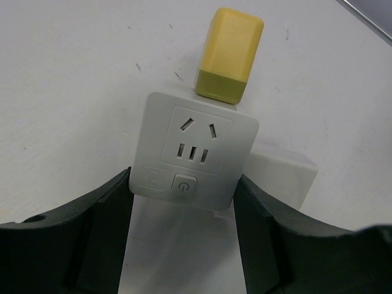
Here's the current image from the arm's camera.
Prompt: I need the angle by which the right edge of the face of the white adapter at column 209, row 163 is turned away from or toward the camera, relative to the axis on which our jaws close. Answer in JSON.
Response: {"direction": "away", "degrees": 4}

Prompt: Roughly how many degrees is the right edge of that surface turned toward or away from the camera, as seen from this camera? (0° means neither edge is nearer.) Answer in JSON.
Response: {"direction": "away", "degrees": 7}

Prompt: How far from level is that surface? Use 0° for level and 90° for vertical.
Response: 38 degrees

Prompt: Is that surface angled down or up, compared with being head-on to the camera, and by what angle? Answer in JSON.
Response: {"direction": "down", "degrees": 19}

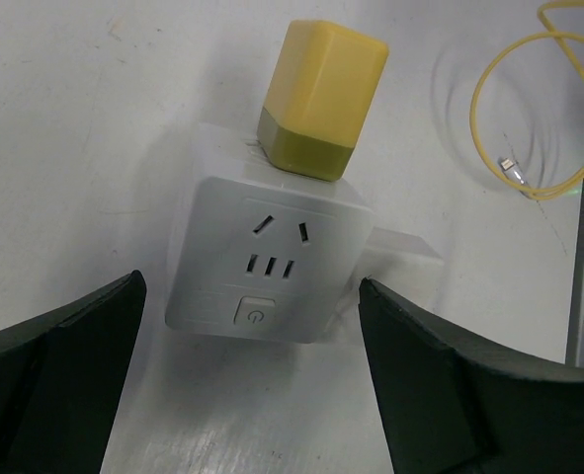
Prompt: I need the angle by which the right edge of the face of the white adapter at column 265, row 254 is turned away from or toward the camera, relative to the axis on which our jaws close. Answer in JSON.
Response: {"direction": "away", "degrees": 11}

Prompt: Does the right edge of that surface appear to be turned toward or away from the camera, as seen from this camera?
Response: away

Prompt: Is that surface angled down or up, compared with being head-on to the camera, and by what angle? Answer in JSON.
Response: {"direction": "down", "degrees": 31}

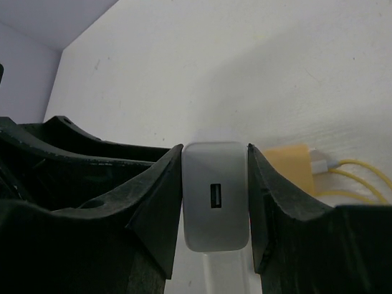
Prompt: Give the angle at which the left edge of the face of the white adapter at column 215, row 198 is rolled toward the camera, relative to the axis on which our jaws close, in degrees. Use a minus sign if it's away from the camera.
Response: 2

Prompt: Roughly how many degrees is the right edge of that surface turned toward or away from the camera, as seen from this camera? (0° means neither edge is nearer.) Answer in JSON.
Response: {"direction": "toward", "degrees": 1}

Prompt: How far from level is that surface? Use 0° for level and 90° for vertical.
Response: 47 degrees

